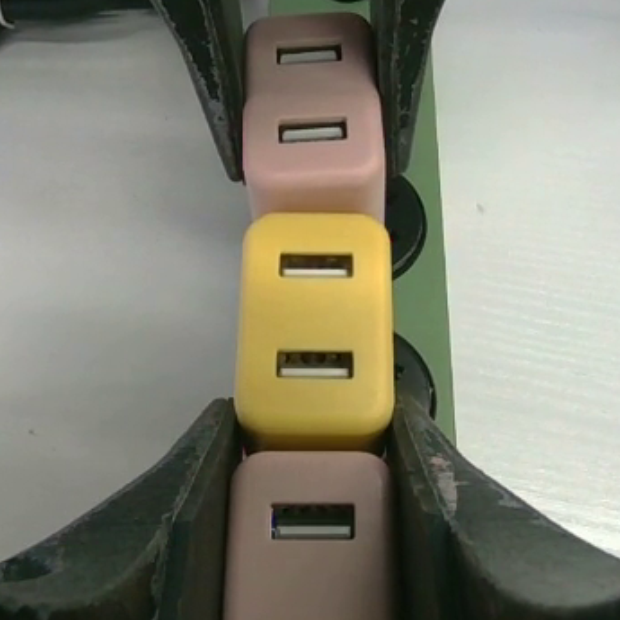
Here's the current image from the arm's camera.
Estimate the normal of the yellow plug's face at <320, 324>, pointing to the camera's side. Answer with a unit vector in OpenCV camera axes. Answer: x=-0.03, y=-0.41, z=-0.91
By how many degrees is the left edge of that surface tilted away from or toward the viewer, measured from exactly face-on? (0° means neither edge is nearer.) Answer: 1° away.
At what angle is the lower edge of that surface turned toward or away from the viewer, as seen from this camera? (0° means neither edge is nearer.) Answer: 23° toward.
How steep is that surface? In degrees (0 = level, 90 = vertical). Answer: 4°.
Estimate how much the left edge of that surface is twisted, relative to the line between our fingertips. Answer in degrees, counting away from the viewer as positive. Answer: 0
